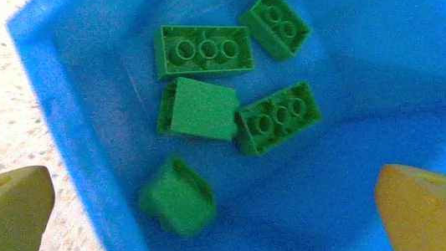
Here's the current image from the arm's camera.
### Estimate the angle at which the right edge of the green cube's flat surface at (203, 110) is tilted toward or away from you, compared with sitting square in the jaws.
away from me by 23 degrees

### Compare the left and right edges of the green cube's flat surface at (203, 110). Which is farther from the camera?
the right edge

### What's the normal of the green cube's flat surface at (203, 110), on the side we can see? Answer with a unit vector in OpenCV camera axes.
(0.42, -0.09, -0.90)

